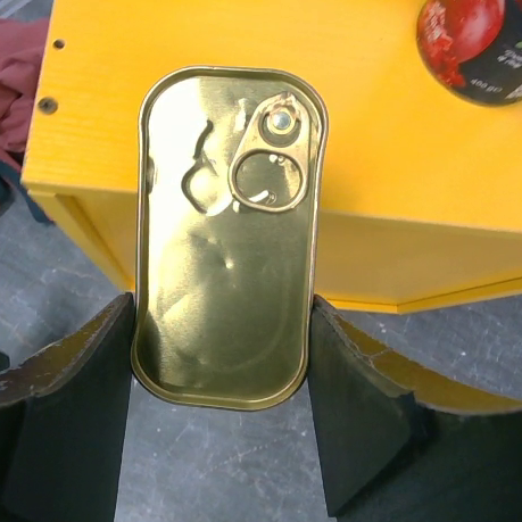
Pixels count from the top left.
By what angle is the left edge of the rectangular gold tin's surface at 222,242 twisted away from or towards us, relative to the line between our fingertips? Away from us by 2 deg
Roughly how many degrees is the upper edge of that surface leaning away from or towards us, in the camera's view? Towards us by 1 deg
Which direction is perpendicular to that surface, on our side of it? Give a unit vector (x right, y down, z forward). (0.05, 0.06, -1.00)
